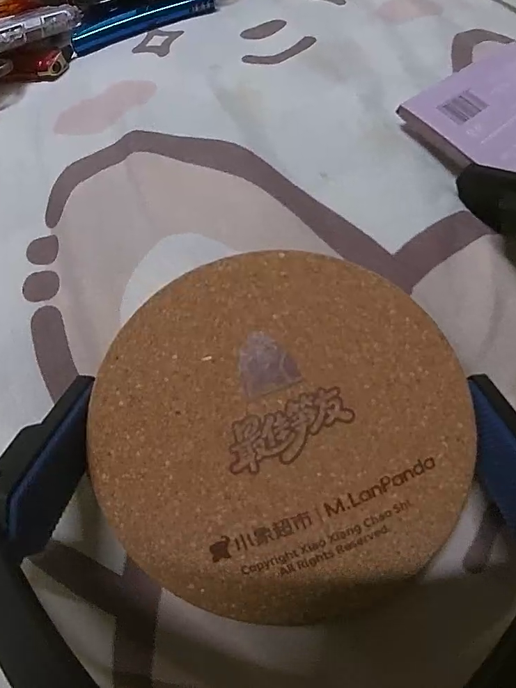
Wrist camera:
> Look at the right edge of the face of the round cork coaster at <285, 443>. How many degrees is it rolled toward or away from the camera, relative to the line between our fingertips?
0 deg.
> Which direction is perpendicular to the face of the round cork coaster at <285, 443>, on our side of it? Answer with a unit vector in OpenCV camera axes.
(-0.04, -0.27, -0.96)
